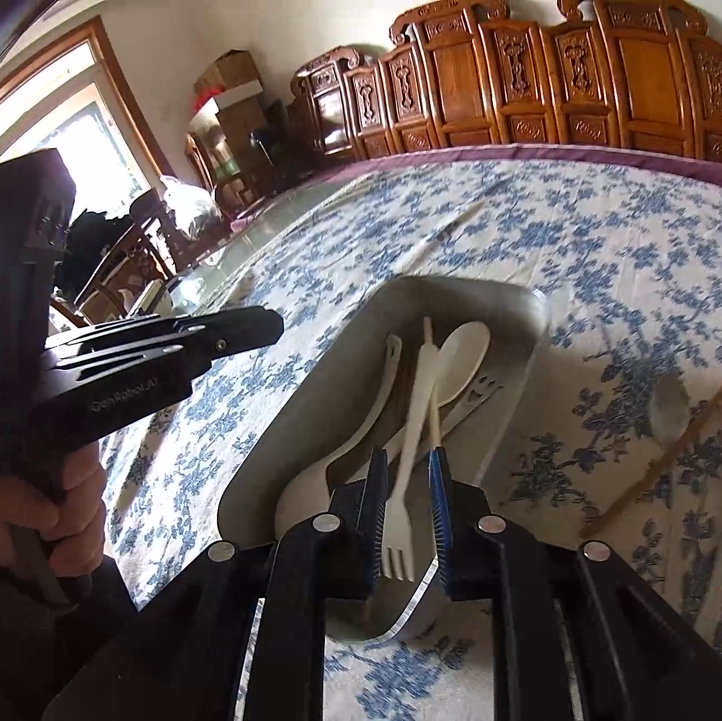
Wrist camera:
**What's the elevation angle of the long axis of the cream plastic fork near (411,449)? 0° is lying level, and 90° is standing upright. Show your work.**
Ends: upper (434,318); lower (386,578)
Axis, lower to upper (right, down, forward): (0.25, -0.77, 0.59)
Up: (-0.39, -0.66, -0.64)
Result: 2 degrees.

